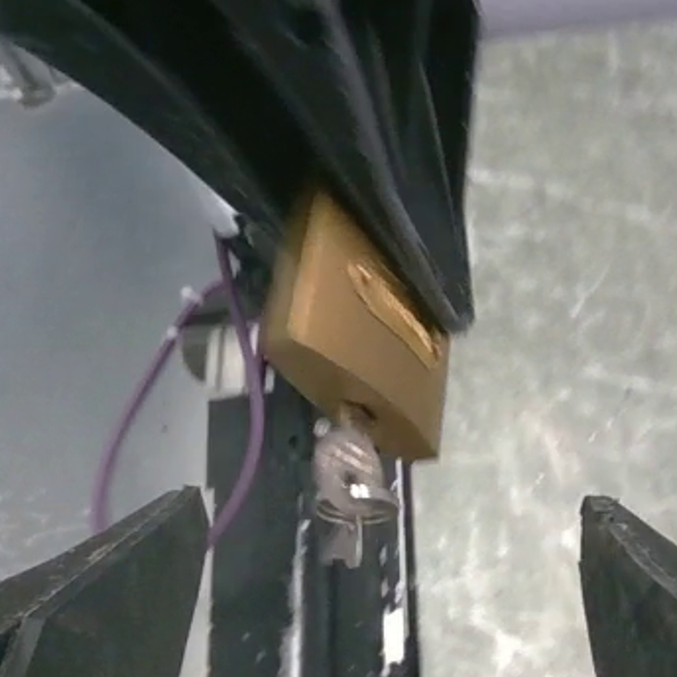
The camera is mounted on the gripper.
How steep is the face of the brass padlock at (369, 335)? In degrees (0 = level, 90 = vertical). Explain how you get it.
Normal (right, down, forward): (0.78, -0.26, -0.58)
Up: (-0.18, -0.49, -0.85)
Result: 62°
